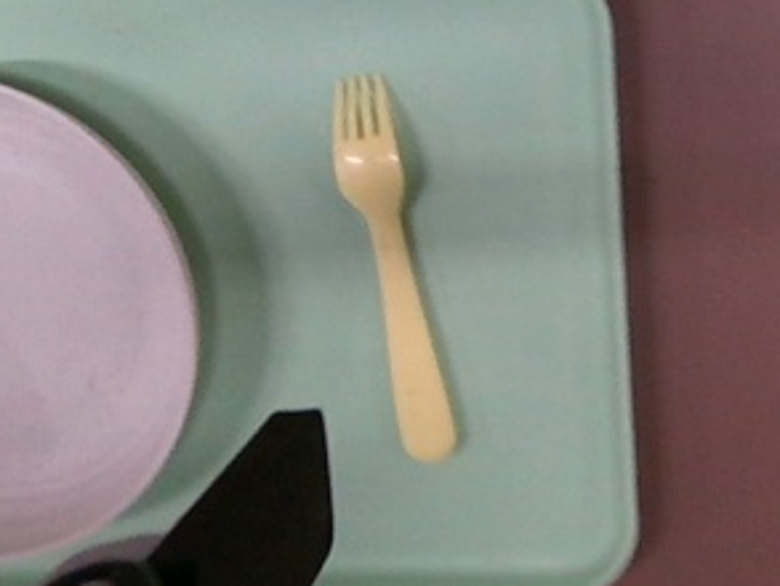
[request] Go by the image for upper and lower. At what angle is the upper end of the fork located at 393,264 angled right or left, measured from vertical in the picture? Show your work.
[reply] Ends: upper 352,76; lower 436,460
Result: Left by 12°
